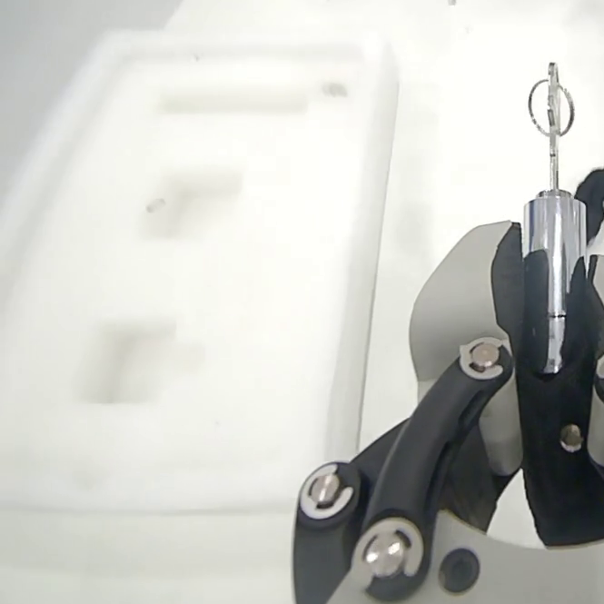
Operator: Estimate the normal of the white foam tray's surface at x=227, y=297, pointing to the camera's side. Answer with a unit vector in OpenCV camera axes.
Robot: (-0.43, -0.40, -0.81)
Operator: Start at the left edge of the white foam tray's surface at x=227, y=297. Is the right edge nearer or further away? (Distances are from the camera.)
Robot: Nearer.
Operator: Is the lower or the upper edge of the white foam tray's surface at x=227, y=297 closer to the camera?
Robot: Lower.
